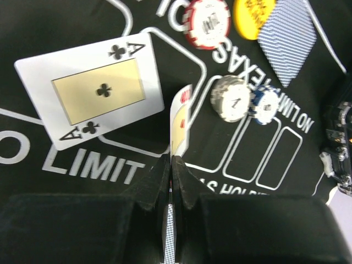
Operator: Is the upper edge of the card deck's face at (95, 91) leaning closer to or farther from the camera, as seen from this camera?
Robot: Closer.
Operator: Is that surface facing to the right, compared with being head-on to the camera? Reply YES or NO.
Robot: YES
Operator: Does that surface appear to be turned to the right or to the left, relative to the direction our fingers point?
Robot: Right.
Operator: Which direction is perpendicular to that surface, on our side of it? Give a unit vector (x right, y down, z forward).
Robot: [0.53, 0.32, -0.78]
